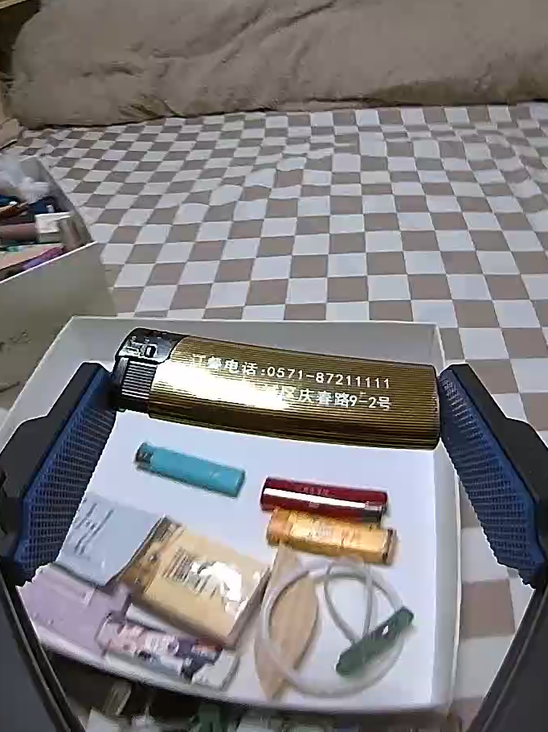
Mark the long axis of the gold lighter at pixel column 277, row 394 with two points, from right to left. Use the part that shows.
column 441, row 411 and column 114, row 365
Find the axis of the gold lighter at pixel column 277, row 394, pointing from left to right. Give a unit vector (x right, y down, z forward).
[0.99, 0.14, -0.03]
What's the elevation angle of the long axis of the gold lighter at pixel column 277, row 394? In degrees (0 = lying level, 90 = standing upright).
11°.
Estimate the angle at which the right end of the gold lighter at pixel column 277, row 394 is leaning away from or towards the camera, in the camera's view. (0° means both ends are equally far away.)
Towards by 1°.
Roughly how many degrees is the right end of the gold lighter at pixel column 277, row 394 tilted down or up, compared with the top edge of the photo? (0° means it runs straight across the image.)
Down by 8°.
